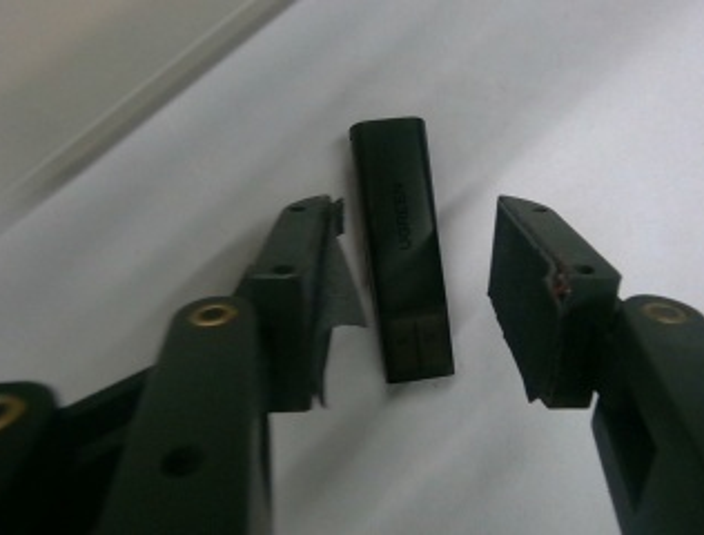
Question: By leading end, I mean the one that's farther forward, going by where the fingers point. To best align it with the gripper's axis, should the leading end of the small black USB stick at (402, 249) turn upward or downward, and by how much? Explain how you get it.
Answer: Ends: upper (384, 119); lower (420, 378)
Axis, lower to upper (right, down, forward): (-0.13, -0.99, 0.08)
Fingers: (0.07, -0.30, 0.95)
Result: turn it 68 deg down

